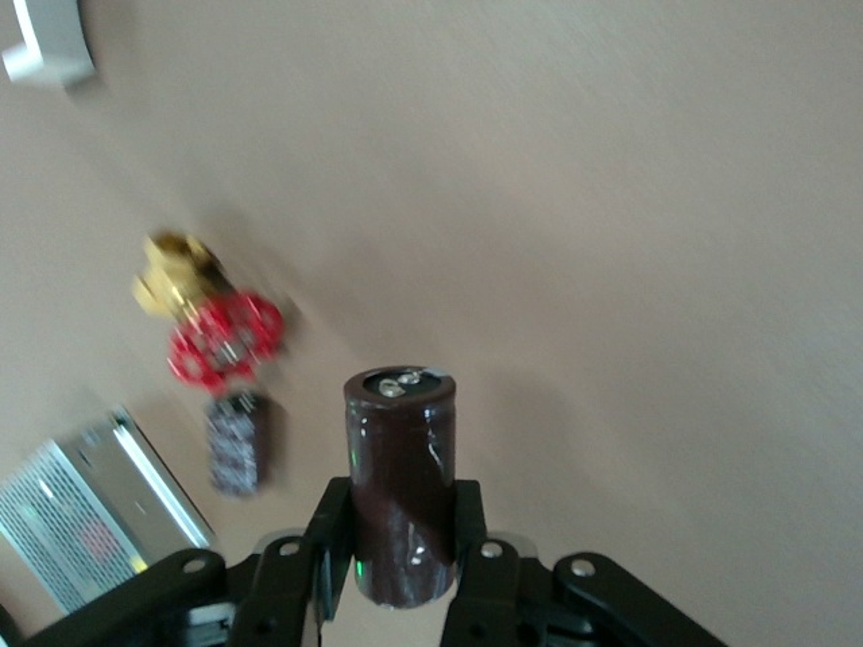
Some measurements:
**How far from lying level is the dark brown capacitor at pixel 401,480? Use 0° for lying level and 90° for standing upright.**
9°

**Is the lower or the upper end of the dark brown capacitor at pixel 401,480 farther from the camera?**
The lower end

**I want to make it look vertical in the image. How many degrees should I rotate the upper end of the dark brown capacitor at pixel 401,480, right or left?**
Turn it 3° right

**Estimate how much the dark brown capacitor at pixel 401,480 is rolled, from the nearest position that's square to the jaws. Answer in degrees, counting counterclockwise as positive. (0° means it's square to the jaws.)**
1

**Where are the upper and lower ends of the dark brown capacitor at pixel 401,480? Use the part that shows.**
395,367 and 408,607

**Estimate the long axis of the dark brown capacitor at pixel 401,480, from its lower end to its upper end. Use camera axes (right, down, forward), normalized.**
(-0.04, -0.99, -0.14)

